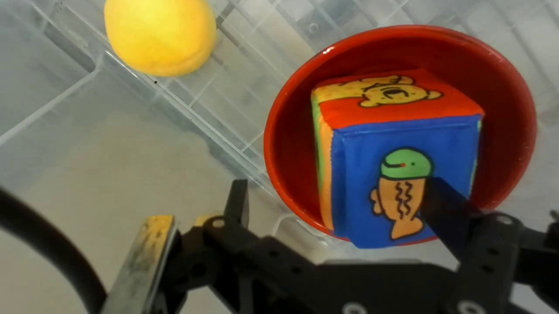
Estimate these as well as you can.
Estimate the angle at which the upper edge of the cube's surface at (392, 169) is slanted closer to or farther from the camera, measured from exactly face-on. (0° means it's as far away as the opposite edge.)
closer by 30 deg

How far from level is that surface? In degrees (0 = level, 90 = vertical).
7 deg

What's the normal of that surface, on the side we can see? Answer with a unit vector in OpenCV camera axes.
(-0.08, 0.46, -0.88)

